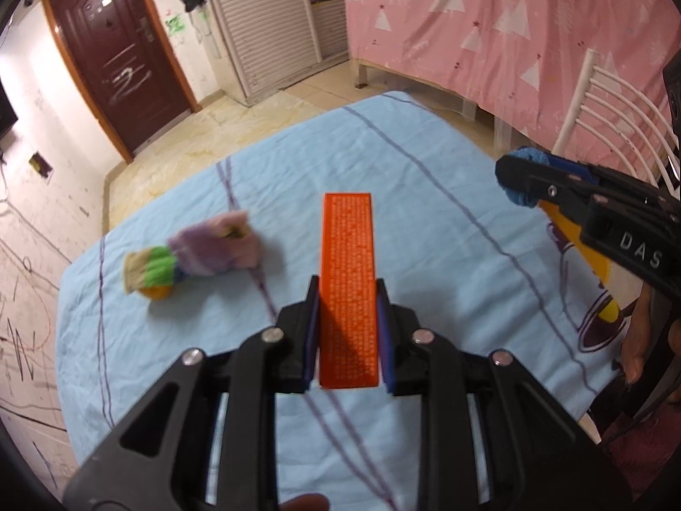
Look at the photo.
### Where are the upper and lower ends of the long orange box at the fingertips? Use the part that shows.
x=345, y=192 and x=351, y=389

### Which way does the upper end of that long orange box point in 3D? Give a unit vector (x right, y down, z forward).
x=-0.01, y=-0.92, z=0.39

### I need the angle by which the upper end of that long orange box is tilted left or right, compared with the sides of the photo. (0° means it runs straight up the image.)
2 deg left

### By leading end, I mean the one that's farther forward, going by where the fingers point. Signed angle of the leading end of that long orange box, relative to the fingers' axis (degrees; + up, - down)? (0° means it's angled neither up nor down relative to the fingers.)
45

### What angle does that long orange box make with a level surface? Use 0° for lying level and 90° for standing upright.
6 deg

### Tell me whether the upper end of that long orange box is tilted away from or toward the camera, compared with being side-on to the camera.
Away from the camera

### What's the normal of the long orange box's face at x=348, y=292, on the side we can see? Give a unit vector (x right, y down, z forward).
x=0.00, y=-0.39, z=-0.92

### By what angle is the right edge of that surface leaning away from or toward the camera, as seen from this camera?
2 deg away from the camera

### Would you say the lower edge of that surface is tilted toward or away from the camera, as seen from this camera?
Toward the camera

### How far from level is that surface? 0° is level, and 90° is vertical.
10 deg

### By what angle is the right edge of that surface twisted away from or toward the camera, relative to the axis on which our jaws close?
0 deg

